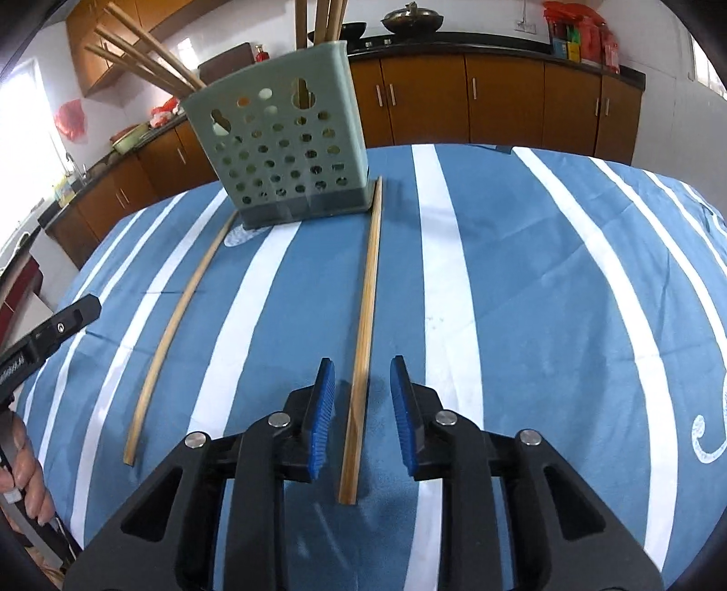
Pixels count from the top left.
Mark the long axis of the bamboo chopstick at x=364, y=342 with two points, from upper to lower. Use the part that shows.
x=380, y=177 and x=347, y=504
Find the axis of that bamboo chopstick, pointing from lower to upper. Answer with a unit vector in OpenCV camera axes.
(0.09, -0.78, 0.62)
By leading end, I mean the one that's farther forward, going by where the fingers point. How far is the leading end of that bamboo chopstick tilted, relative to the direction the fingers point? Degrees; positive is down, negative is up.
-37
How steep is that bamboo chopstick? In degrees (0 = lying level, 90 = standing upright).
1 degree
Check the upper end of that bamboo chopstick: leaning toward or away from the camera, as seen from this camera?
away
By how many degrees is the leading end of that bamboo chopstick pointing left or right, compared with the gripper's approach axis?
right by 6 degrees
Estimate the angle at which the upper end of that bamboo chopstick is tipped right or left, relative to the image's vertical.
right by 6 degrees
